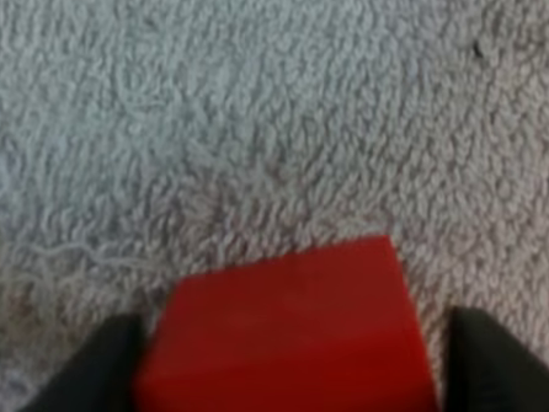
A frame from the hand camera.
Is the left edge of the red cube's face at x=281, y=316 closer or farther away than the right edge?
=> Farther away.
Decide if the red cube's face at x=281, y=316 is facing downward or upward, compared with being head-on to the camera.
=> Up.
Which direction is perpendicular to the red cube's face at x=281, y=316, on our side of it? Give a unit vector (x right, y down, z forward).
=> x=-0.19, y=-0.96, z=-0.20
